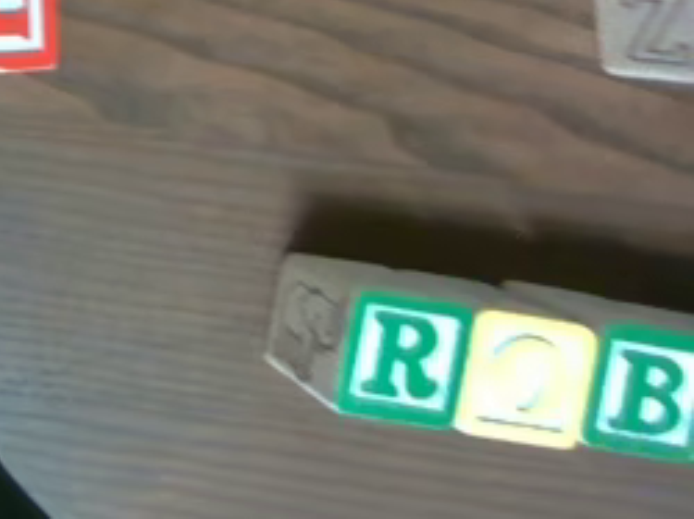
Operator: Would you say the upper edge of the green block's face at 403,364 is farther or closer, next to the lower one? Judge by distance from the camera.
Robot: closer
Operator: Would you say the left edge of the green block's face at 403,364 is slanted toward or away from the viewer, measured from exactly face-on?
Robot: toward
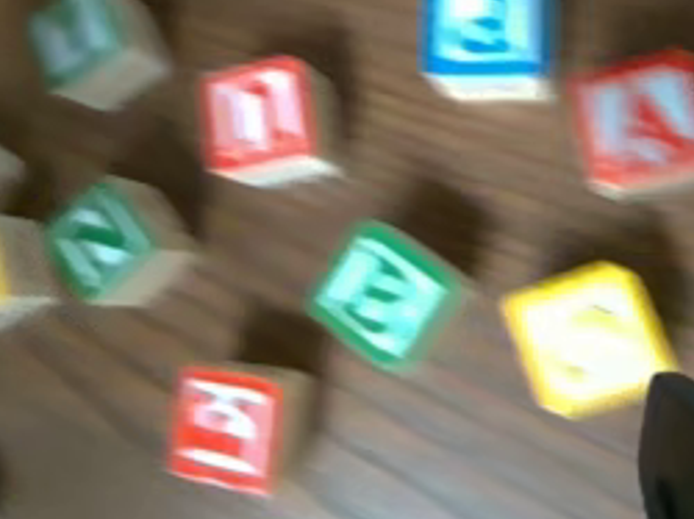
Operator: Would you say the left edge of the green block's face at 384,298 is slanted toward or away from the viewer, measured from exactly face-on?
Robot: away
